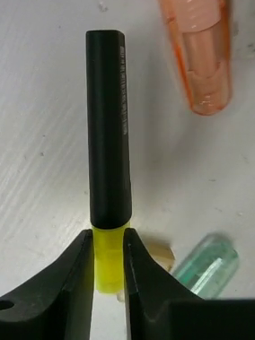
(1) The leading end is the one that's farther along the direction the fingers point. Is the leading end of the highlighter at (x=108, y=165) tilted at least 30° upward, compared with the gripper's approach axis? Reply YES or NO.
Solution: YES
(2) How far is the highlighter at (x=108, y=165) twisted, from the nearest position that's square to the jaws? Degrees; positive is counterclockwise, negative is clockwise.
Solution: 0
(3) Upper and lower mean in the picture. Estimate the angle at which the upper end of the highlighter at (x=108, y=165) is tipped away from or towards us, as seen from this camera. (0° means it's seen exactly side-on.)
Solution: 8° towards
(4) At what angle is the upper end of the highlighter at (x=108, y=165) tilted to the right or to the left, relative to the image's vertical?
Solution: 2° left
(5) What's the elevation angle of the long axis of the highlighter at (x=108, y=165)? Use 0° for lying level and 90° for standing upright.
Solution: 9°
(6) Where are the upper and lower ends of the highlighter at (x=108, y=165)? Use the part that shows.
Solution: (x=104, y=30) and (x=111, y=293)
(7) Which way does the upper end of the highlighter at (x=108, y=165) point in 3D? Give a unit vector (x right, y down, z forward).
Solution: x=-0.02, y=-0.99, z=-0.13
